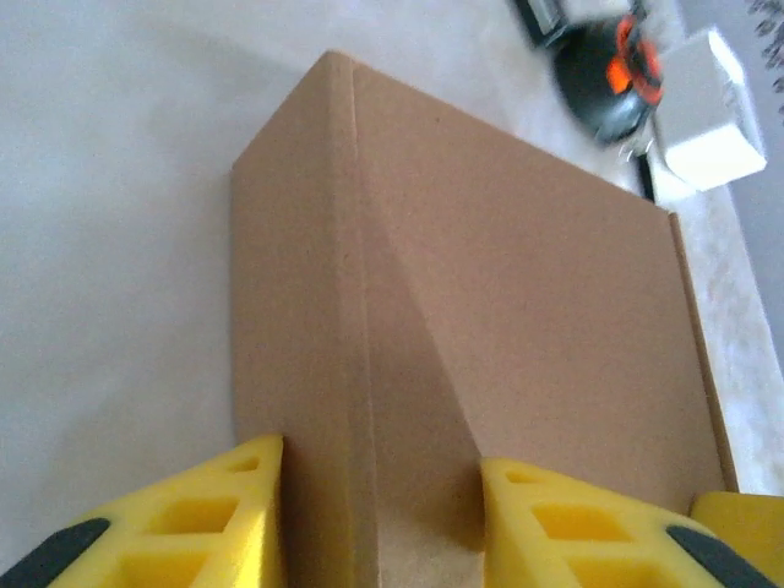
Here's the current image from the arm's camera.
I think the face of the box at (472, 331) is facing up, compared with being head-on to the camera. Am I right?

Yep.

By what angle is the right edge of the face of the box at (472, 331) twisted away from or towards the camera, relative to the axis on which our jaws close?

36° away.

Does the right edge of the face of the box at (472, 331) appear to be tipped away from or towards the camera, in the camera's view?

Away.

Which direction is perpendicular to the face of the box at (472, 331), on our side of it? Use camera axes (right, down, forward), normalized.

(0.60, -0.24, -0.76)

